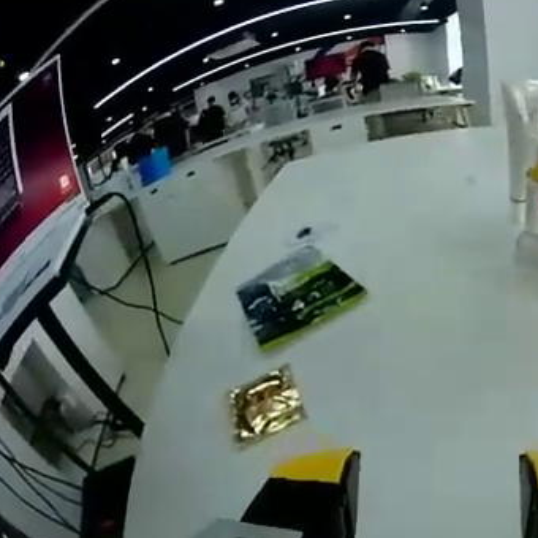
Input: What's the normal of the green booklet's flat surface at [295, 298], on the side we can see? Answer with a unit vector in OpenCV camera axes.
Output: [-0.38, -0.83, -0.42]
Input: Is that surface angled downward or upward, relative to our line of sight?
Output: upward
